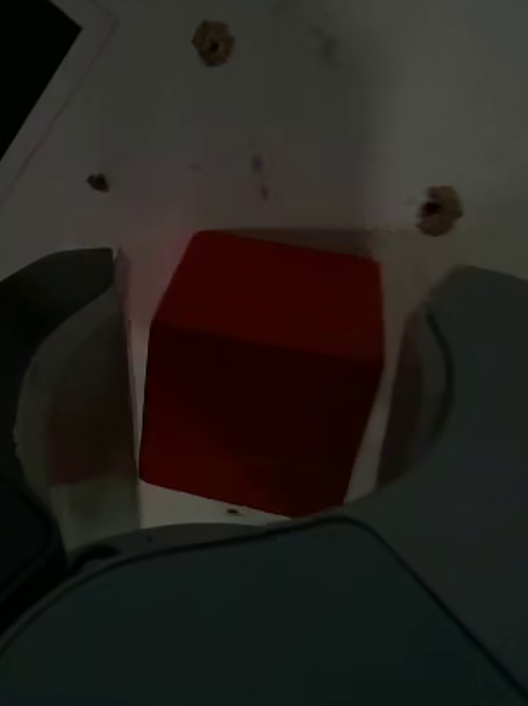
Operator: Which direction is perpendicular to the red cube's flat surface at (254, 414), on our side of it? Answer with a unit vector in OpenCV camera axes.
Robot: x=-0.10, y=0.40, z=-0.91
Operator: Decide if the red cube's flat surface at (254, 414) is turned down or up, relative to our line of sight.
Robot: down
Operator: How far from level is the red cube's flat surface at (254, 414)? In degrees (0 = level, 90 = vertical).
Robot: 10 degrees
